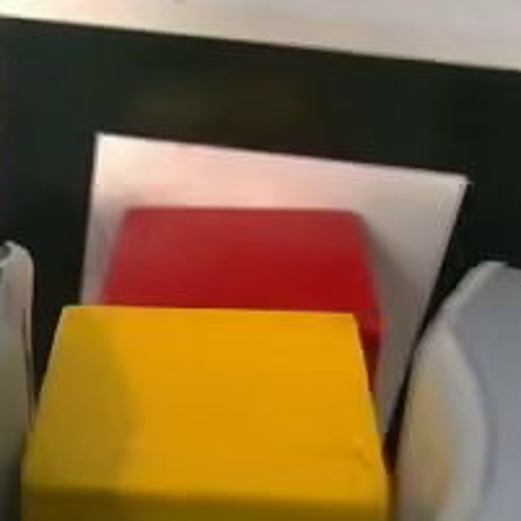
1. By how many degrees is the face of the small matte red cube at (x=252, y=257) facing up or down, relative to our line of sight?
Up by 65°.
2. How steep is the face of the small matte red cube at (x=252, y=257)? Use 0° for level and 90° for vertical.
87°.
